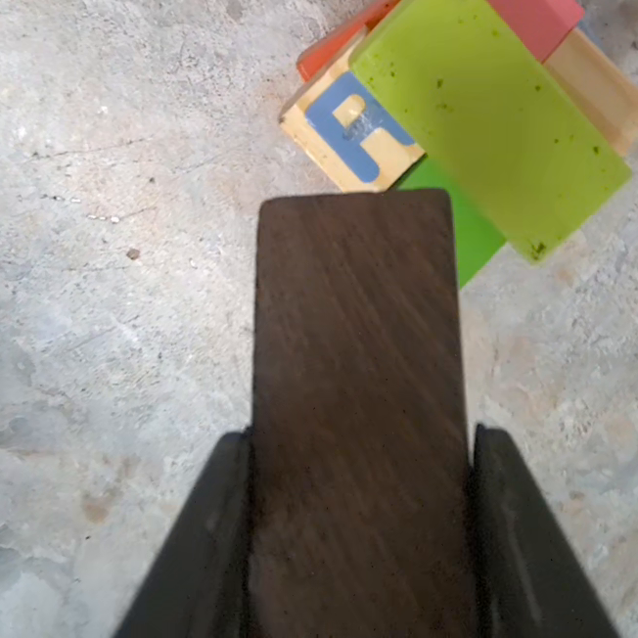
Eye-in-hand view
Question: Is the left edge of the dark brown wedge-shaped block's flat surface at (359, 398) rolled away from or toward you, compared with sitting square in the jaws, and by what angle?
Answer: toward me by 1 degree

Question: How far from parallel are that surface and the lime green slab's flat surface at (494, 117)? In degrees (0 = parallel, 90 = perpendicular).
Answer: 45 degrees

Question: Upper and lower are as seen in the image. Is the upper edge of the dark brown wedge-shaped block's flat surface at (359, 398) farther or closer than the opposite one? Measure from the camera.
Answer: farther

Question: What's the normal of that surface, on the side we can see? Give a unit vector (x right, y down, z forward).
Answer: x=-0.04, y=-0.28, z=-0.96

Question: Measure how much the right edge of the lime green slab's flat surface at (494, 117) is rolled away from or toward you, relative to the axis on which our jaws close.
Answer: toward me by 3 degrees

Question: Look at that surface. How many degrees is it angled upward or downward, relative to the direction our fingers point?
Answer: upward by 16 degrees

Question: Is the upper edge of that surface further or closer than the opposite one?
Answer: closer

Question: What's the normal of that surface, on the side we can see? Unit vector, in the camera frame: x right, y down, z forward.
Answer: x=-0.10, y=0.47, z=-0.87

